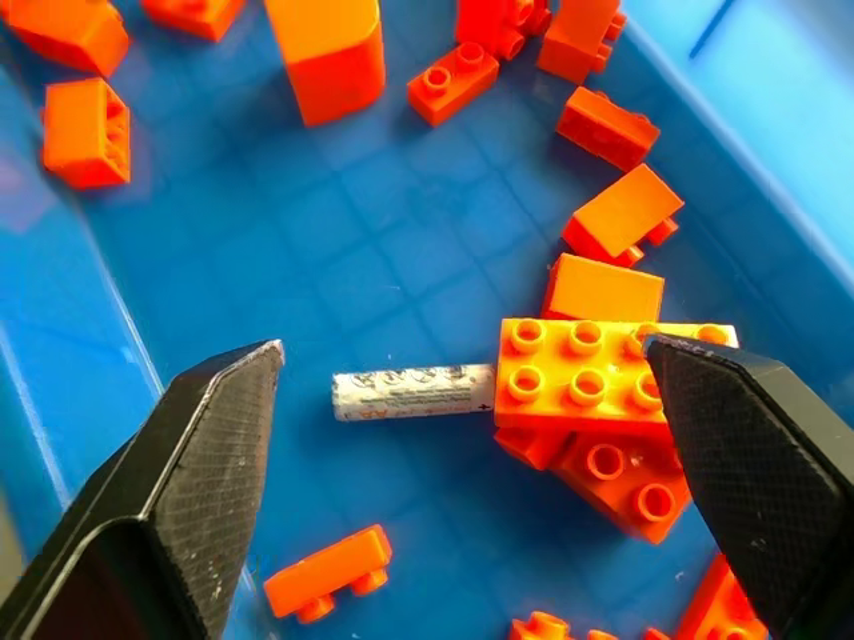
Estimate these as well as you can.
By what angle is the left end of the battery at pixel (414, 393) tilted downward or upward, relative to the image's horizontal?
Downward by 5 degrees
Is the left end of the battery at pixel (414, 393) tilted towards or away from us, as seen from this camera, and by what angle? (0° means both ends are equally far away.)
Away from us by 2 degrees
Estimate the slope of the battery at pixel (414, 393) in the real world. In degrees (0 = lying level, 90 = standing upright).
0 degrees
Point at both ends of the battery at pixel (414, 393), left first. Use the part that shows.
(332, 400) and (496, 386)
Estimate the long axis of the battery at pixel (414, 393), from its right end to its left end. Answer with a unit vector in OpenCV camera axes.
x=-1.00, y=0.09, z=0.00
